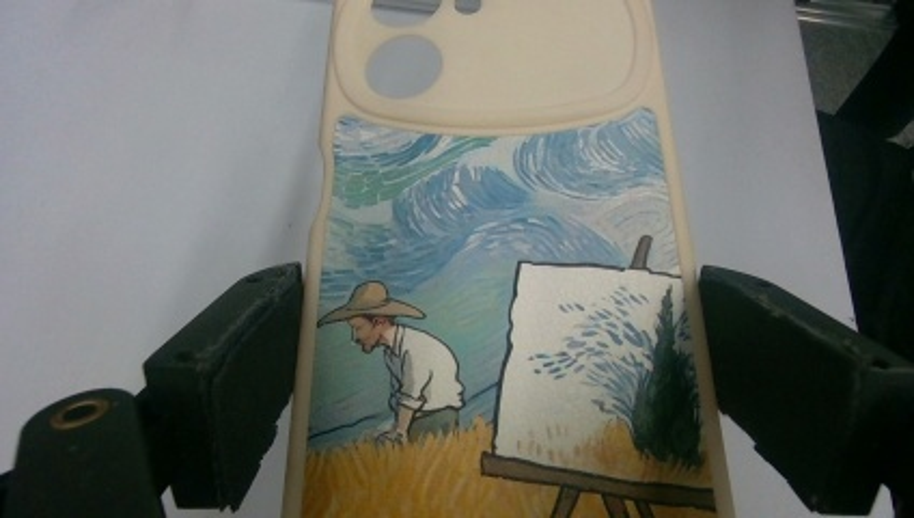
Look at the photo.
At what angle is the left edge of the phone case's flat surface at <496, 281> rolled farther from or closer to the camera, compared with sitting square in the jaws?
1° closer

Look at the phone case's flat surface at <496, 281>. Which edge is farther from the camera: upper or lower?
upper

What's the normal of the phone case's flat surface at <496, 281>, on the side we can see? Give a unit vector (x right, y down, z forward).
[0.01, -0.33, -0.94]

